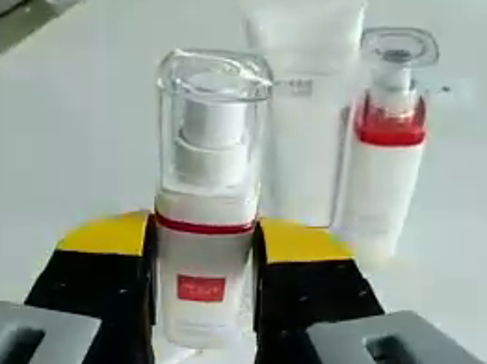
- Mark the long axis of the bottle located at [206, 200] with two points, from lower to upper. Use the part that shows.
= [193, 347] and [218, 51]
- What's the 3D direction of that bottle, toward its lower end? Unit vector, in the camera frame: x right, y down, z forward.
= x=-0.10, y=0.86, z=0.50
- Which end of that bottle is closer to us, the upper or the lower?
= Upper
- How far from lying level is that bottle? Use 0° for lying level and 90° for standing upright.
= 71°
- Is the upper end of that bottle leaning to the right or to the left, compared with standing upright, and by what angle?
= 14° right
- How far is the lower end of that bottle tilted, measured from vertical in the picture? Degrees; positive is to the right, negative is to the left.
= -5
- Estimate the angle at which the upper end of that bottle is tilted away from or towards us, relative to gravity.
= 13° away
